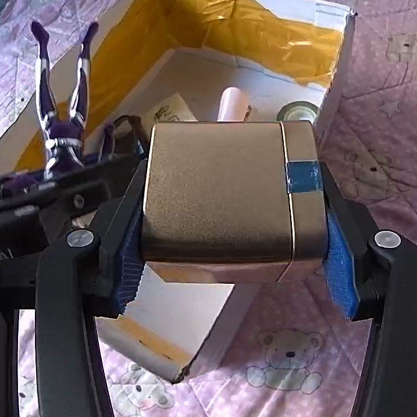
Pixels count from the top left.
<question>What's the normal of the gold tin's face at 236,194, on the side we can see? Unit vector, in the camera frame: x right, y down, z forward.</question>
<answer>(-0.06, -0.30, -0.95)</answer>
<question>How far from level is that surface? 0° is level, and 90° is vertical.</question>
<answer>8°</answer>
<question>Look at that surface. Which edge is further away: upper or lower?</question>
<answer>the upper edge</answer>
